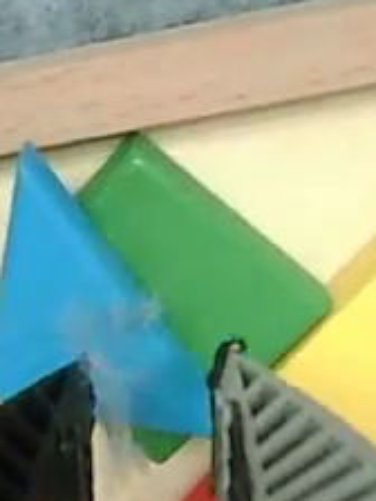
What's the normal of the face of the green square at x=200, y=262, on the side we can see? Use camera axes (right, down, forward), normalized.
[0.02, 0.40, -0.92]

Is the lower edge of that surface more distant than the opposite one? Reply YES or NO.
YES

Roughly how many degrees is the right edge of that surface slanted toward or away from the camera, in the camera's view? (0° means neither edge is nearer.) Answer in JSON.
{"direction": "away", "degrees": 2}

